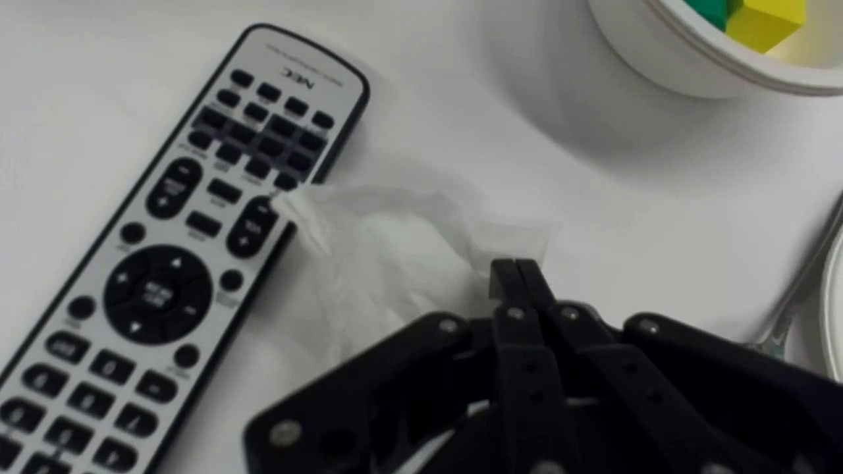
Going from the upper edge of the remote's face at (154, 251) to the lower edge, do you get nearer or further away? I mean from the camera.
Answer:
Nearer.
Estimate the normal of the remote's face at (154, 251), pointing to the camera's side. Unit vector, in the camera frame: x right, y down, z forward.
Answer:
(0.21, -0.23, -0.95)
